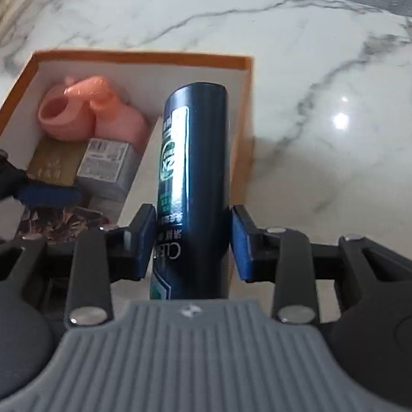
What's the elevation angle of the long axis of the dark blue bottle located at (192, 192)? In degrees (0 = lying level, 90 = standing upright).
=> 7°
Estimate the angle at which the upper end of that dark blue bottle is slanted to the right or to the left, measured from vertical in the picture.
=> 2° right
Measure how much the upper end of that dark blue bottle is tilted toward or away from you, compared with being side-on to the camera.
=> 19° away
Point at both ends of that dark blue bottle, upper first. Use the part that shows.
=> (195, 82) and (189, 301)
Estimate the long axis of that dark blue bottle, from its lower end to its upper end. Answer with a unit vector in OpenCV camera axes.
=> [0.01, -0.97, 0.25]
